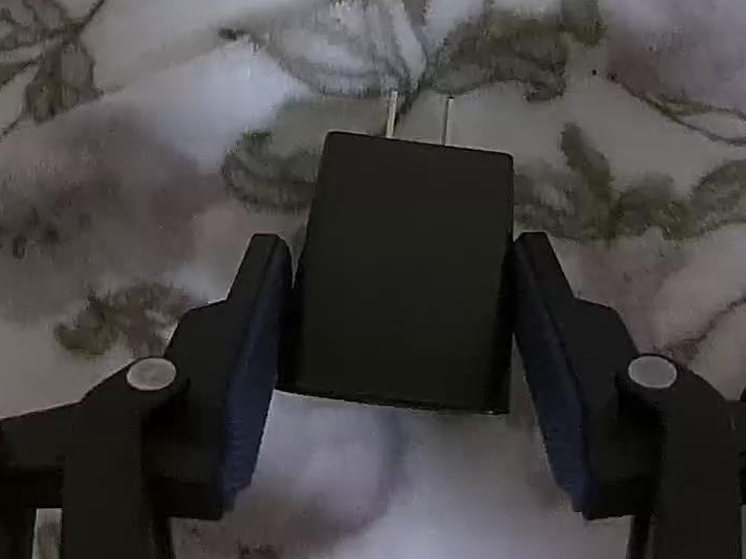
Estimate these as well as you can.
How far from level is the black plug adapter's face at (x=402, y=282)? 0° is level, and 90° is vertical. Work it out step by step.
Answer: Normal (right, down, forward): x=0.02, y=-0.22, z=-0.98
Up: x=0.02, y=-0.13, z=-0.99
Result: 5 degrees.
